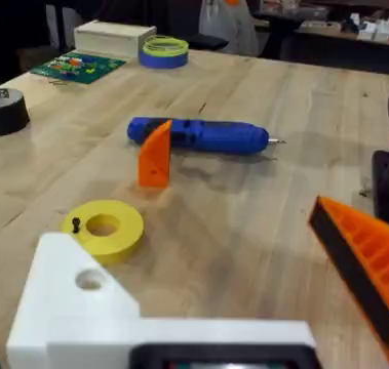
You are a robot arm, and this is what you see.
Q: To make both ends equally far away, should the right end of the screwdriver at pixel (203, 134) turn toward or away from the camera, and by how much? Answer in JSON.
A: {"turn": "away", "degrees": 6}
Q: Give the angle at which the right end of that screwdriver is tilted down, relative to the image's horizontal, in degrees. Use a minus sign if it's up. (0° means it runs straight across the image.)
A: 9
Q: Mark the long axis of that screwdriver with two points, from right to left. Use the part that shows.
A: (284, 146) and (128, 123)
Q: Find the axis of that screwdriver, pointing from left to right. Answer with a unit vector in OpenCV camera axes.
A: x=0.98, y=0.19, z=-0.10
